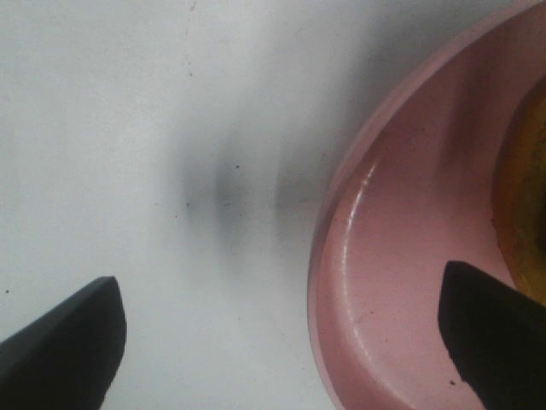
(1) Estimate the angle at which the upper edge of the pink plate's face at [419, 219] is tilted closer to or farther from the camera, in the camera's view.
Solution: Closer by 25 deg
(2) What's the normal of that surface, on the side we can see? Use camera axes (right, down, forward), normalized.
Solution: x=0.00, y=0.37, z=-0.93
